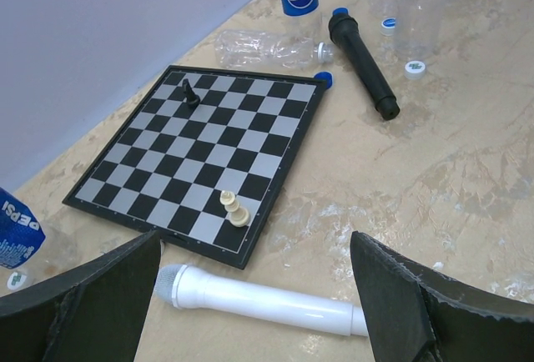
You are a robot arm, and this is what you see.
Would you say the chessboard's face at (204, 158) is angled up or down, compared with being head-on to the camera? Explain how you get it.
Normal (right, down, forward): (-0.23, -0.55, -0.80)
Result: up
